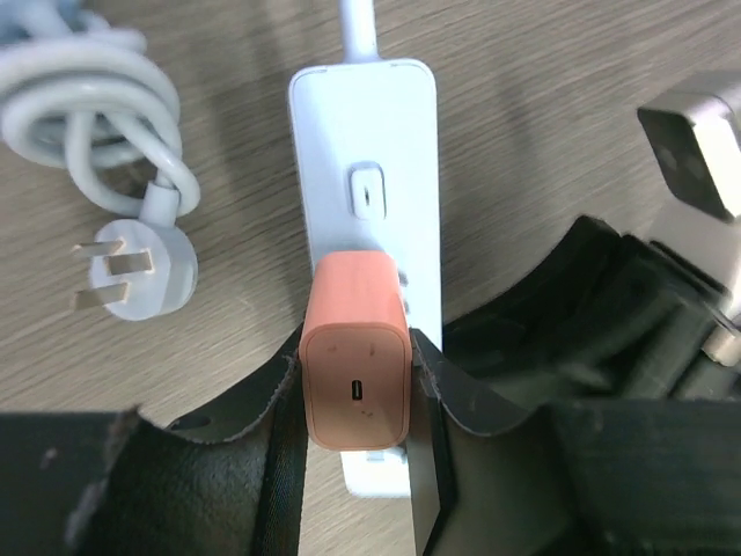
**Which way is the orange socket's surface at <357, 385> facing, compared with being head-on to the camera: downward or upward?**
Down.

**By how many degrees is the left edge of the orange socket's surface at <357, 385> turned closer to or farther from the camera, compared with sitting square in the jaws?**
0°.

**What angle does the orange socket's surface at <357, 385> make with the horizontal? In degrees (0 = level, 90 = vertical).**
23°.

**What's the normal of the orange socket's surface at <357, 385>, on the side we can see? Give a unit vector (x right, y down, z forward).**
(0.01, 0.35, -0.94)

